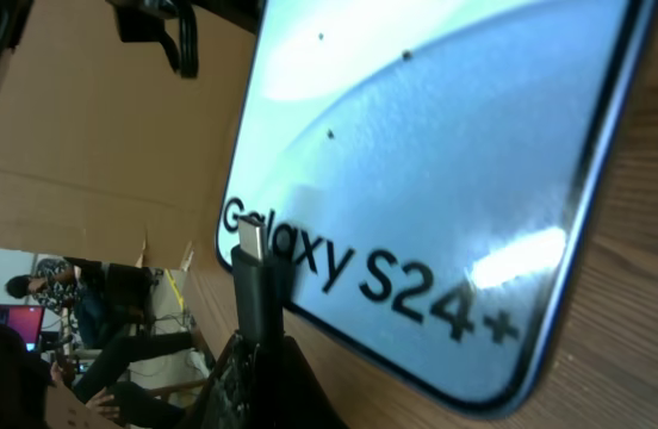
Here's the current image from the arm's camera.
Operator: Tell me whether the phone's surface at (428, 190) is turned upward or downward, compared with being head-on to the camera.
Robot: up
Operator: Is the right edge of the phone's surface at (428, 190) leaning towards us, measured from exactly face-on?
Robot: yes
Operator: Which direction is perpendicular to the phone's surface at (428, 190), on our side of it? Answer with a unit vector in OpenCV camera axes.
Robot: [-0.65, -0.08, -0.75]
